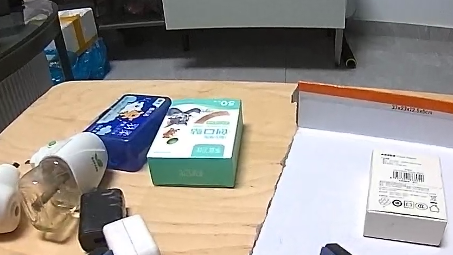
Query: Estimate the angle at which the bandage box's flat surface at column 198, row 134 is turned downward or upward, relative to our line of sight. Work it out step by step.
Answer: Normal (right, down, forward): (-0.07, -0.85, -0.52)
Result: upward by 58 degrees
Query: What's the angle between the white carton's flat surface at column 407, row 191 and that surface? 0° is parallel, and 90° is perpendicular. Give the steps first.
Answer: Normal (right, down, forward): (-0.09, -0.85, -0.52)
Other normal: (-0.07, -0.85, -0.52)
Result: 1 degree
